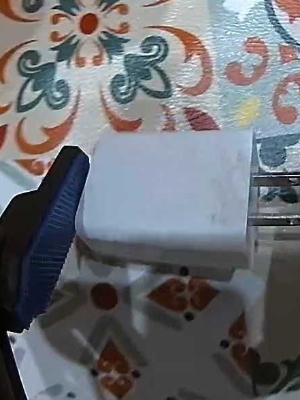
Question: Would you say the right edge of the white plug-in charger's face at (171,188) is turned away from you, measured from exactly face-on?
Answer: no

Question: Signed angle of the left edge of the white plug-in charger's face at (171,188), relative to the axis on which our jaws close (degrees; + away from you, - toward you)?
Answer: 9

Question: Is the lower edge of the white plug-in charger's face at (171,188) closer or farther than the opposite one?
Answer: closer

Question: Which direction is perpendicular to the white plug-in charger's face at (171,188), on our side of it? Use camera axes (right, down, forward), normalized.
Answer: (-0.25, -0.25, -0.94)

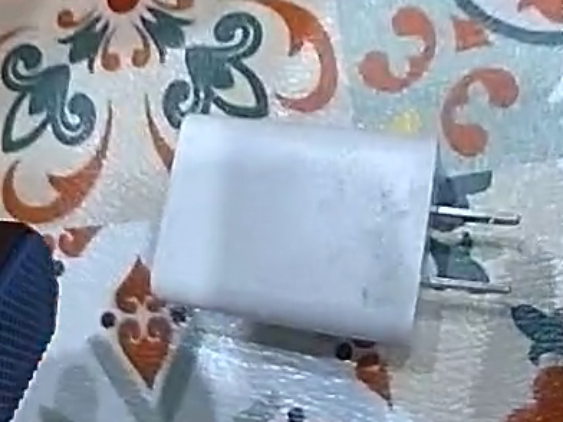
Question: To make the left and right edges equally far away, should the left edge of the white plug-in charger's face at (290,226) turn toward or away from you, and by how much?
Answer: turn it 12 deg toward me

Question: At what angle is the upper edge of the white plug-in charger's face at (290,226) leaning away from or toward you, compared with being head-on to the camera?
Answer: 7 deg away

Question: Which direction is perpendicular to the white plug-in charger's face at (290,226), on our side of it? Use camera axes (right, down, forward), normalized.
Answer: (-0.21, -0.14, -0.97)

